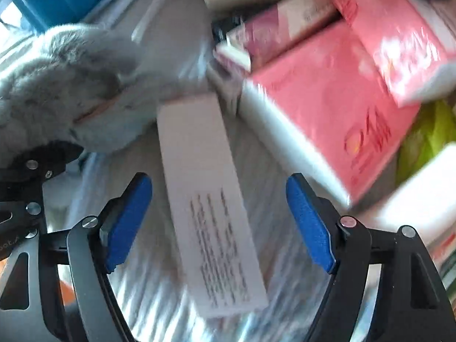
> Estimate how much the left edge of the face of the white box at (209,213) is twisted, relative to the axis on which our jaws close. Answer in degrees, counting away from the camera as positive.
1
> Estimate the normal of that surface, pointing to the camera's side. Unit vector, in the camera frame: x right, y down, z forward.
x=0.02, y=-0.16, z=-0.99
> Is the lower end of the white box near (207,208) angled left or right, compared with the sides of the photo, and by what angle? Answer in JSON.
{"direction": "right", "degrees": 13}
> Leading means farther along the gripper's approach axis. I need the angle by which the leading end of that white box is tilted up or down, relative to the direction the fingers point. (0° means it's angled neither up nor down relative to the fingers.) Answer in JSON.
{"direction": "up", "degrees": 51}
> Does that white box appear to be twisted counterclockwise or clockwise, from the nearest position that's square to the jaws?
counterclockwise
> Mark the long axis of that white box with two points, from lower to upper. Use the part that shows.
(234,316) and (184,96)
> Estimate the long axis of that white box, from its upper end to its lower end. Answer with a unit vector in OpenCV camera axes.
x=0.23, y=0.96, z=-0.15
